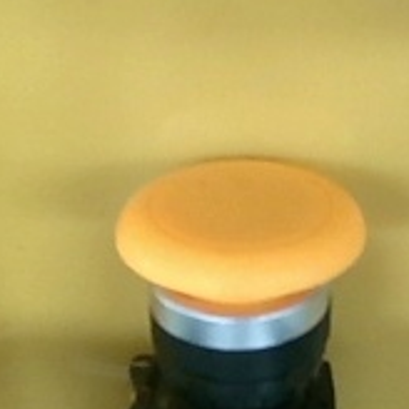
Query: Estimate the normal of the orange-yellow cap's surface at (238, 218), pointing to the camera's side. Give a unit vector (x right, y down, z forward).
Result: [-0.02, -0.83, -0.55]
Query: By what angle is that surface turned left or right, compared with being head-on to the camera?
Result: 0 deg
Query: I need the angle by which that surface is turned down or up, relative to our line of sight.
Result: Up by 56 deg
